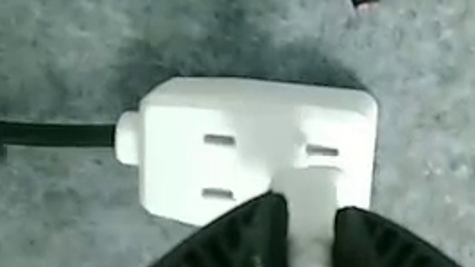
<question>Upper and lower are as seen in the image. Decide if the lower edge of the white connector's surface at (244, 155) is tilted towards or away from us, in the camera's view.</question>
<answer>Away from us</answer>
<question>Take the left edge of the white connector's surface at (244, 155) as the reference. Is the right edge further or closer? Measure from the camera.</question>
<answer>Closer</answer>
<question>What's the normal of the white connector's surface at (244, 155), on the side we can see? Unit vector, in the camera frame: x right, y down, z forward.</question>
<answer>(-0.27, 0.27, -0.93)</answer>
